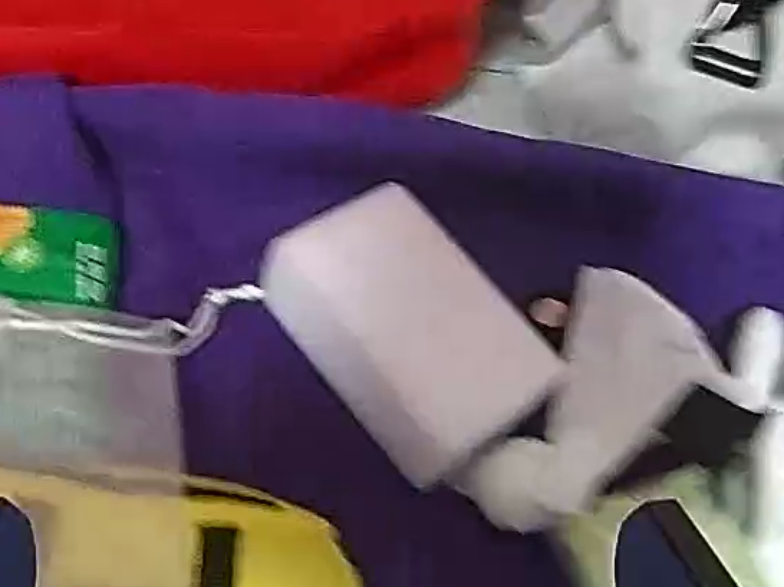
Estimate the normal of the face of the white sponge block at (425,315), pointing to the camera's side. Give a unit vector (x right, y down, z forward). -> (0.25, -0.48, -0.84)
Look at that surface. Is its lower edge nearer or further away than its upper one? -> nearer
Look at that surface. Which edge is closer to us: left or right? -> the left edge
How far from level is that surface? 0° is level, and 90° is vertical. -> 2 degrees
